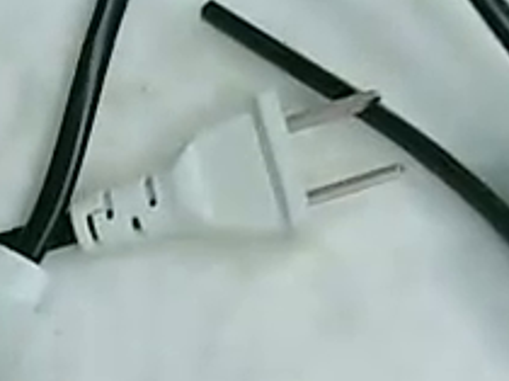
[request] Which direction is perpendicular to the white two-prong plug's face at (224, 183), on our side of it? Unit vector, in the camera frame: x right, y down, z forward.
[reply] x=-0.17, y=-0.15, z=-0.97
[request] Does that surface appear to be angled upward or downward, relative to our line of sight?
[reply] upward
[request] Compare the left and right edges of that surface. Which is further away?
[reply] the left edge
